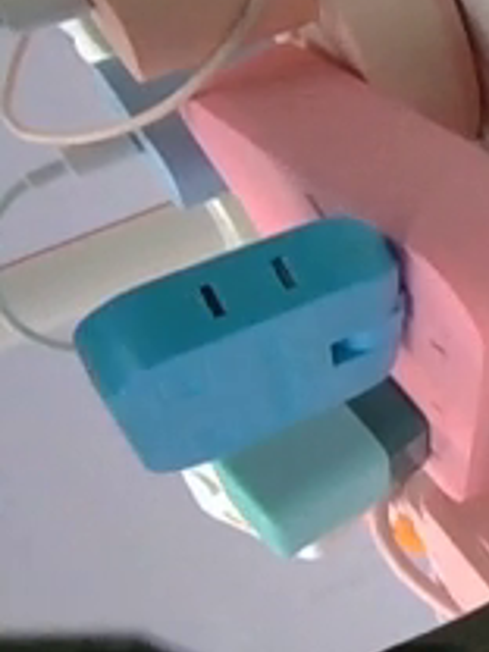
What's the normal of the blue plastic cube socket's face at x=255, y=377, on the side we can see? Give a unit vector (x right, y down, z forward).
[0.44, 0.79, -0.42]

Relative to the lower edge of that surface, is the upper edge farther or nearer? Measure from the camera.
nearer

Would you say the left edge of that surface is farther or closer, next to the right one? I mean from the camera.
closer

